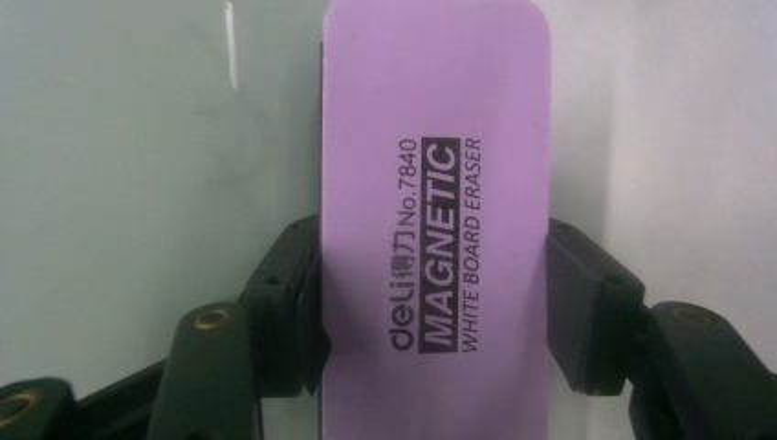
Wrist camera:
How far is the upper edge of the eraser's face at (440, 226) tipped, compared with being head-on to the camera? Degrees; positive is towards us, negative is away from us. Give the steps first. Normal (right, down, forward): x=0.06, y=0.02, z=-1.00
Result: 2
